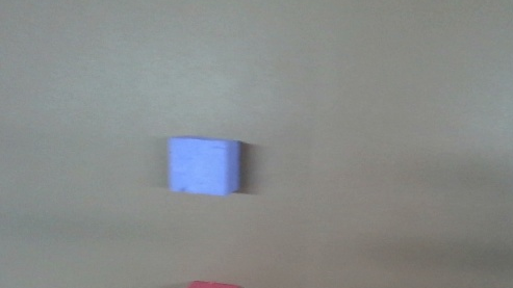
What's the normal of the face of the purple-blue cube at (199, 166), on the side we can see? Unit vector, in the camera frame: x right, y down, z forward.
(-0.15, 0.04, -0.99)
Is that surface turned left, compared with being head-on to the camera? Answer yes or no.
Yes.
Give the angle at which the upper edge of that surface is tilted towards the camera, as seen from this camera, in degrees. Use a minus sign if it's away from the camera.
6
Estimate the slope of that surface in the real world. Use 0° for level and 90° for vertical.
3 degrees.
